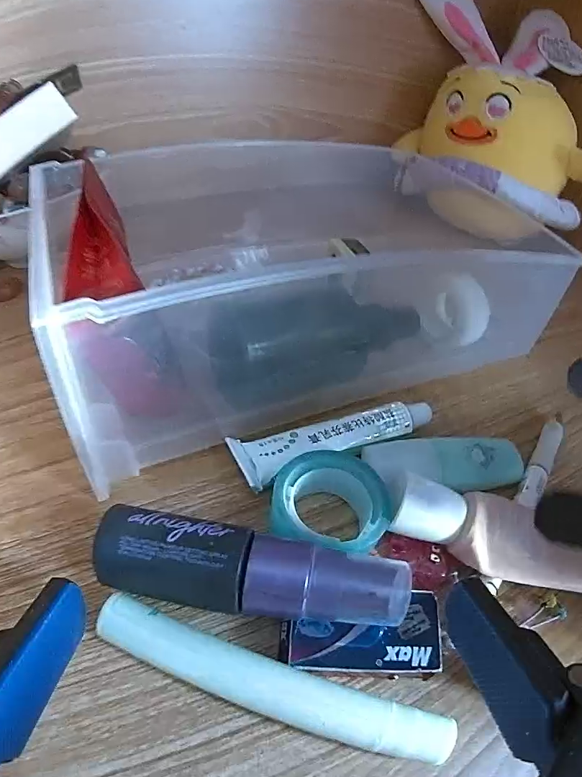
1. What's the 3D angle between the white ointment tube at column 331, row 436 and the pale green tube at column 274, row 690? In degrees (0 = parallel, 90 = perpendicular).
42 degrees
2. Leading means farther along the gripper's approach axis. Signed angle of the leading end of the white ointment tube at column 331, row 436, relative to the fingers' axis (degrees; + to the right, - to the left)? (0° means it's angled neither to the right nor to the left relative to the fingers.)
74
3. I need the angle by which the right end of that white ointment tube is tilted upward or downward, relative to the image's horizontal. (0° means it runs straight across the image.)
Upward by 15 degrees
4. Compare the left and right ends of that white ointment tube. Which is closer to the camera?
The left end
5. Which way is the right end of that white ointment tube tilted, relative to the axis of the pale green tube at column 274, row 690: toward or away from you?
Away from me
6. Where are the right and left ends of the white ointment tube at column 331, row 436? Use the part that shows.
column 431, row 409 and column 231, row 464
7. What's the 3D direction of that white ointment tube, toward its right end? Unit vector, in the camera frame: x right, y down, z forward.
(0.92, -0.22, 0.31)
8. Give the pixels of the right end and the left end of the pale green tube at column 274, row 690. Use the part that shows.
column 455, row 746 and column 101, row 609
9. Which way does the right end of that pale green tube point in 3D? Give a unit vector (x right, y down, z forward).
(0.93, 0.32, -0.17)
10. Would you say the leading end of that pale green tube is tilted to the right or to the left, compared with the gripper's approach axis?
To the left
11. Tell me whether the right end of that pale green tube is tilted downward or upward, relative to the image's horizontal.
Downward
